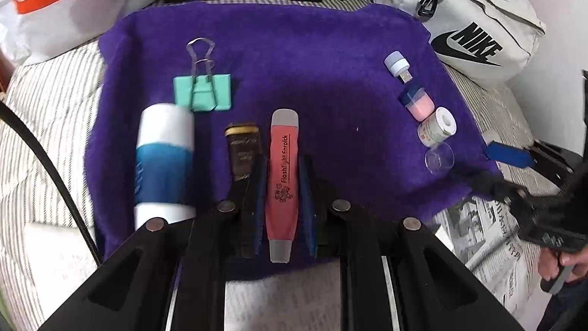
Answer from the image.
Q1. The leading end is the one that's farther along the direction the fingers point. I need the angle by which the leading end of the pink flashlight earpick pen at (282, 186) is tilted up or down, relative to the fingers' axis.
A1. Up by 45°.

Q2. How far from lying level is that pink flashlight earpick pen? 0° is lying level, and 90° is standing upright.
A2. 2°.

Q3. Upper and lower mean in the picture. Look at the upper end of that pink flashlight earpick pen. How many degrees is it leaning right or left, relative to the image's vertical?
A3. Right by 2°.

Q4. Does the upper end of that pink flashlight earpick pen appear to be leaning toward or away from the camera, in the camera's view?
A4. Away.

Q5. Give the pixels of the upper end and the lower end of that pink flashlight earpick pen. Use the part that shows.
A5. (284, 108) and (279, 262)

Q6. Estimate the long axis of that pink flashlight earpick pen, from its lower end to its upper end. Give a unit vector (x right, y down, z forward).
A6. x=0.01, y=-0.97, z=0.24

